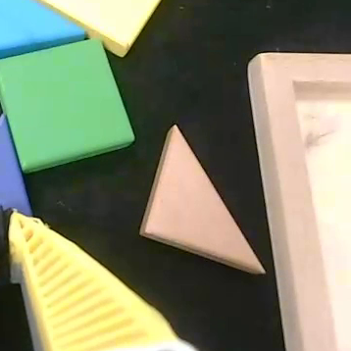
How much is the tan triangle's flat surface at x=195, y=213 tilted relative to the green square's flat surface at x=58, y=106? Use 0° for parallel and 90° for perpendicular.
3°
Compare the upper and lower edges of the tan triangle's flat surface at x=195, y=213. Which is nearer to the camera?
Lower
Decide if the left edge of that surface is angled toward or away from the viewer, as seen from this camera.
Toward
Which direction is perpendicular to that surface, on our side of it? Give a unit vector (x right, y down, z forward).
x=0.32, y=-0.26, z=-0.91
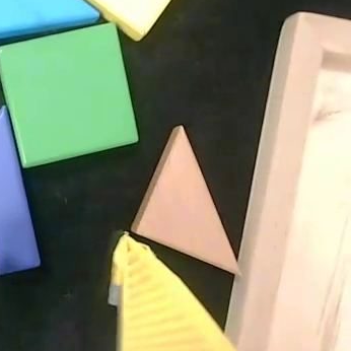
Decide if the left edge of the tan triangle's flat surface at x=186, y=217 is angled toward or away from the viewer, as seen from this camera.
Toward
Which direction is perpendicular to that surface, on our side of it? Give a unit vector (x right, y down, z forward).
x=0.34, y=-0.02, z=-0.94
